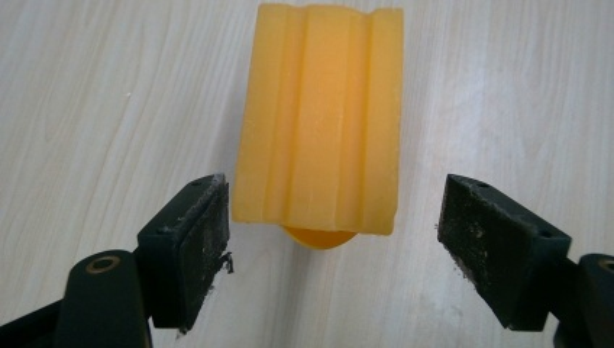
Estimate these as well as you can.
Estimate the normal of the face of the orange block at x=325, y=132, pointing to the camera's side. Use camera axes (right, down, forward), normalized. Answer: [-0.04, -0.17, -0.98]
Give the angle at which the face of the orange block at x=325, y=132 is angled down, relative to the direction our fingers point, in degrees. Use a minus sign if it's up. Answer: -28
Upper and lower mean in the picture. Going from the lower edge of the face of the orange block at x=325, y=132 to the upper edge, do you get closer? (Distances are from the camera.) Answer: No
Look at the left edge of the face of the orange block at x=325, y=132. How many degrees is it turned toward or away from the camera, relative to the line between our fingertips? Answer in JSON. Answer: {"direction": "away", "degrees": 2}
